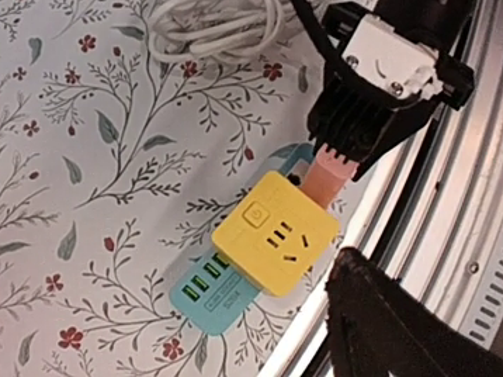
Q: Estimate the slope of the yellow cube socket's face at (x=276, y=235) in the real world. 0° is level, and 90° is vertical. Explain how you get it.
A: Normal (right, down, forward): (0.07, -0.19, -0.98)
Up: (0.13, -0.19, -0.97)
Result: 3°
